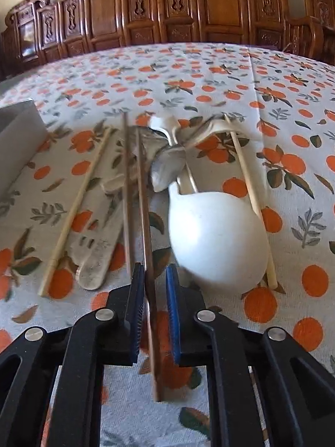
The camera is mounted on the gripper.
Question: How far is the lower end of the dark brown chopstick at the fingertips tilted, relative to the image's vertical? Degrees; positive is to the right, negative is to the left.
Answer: 4

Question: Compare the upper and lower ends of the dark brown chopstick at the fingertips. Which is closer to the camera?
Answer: the lower end

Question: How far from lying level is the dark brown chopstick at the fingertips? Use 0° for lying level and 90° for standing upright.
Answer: 3°

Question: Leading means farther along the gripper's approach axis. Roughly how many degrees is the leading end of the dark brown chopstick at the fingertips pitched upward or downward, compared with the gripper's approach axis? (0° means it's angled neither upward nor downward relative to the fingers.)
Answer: 40° upward

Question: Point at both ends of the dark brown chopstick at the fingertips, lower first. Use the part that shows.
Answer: (159, 401) and (139, 127)

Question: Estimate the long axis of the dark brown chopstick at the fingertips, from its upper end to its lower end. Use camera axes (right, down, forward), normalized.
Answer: [0.11, 0.84, -0.53]

